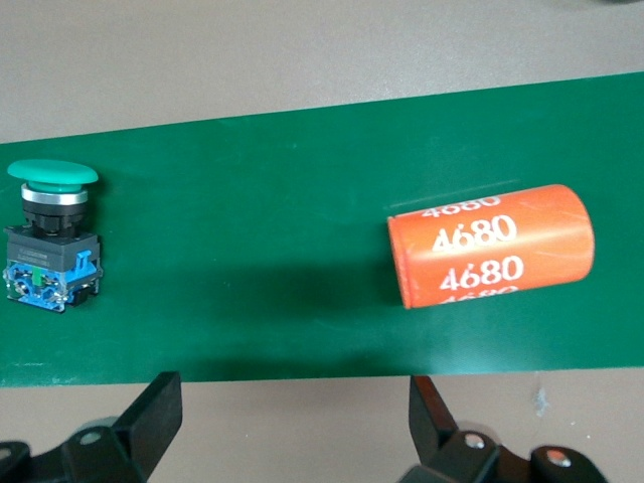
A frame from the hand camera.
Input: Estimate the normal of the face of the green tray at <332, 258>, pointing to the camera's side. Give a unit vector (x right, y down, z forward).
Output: (-0.12, 0.10, -0.99)
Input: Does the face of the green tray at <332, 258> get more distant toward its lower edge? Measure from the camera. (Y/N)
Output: Y
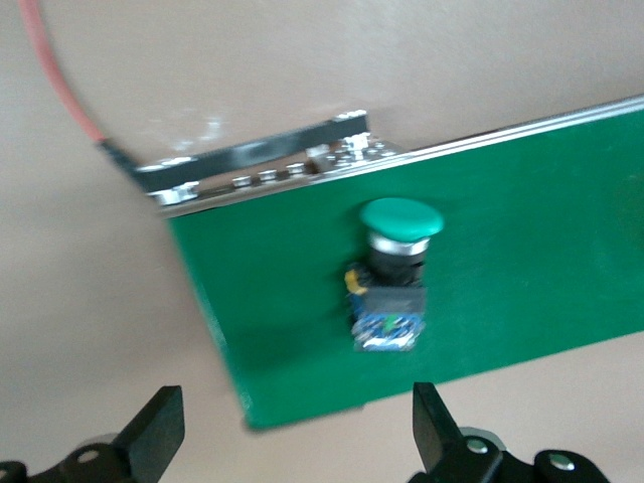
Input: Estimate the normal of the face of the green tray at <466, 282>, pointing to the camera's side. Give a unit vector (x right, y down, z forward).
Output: (0.08, 0.33, -0.94)
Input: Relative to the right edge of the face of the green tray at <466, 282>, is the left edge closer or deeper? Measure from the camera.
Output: Closer.
